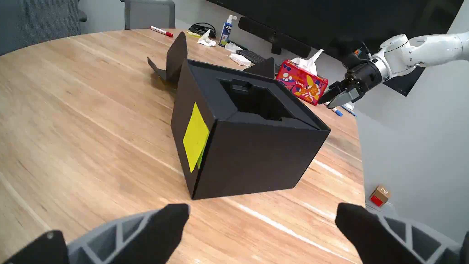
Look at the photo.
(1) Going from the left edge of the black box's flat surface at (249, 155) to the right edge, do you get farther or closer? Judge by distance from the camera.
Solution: Farther
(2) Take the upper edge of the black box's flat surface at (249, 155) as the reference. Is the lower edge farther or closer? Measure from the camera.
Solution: Farther
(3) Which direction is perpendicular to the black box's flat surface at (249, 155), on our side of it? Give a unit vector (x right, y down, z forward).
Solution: x=0.33, y=0.58, z=-0.74
